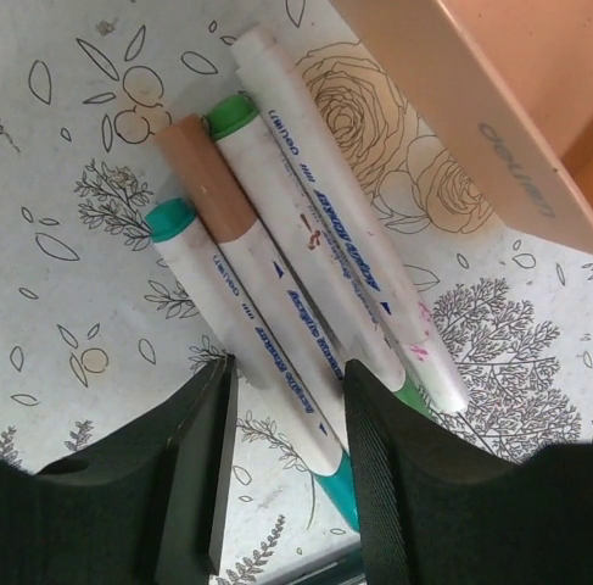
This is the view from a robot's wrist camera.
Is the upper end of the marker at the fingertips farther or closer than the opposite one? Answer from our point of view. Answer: closer
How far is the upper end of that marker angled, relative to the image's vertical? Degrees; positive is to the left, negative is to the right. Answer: 33
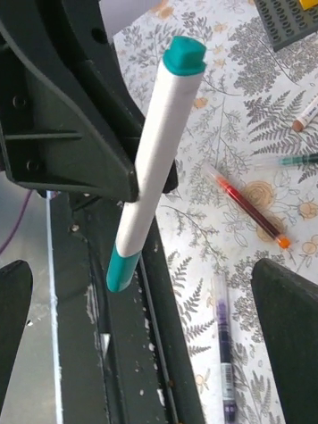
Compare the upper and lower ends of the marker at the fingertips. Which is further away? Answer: lower
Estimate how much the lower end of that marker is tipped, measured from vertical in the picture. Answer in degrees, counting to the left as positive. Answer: 17
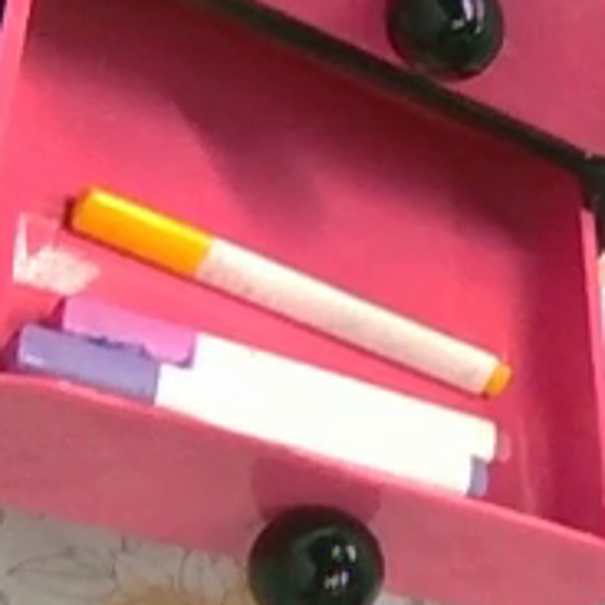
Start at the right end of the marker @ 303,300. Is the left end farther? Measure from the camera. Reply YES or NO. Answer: NO
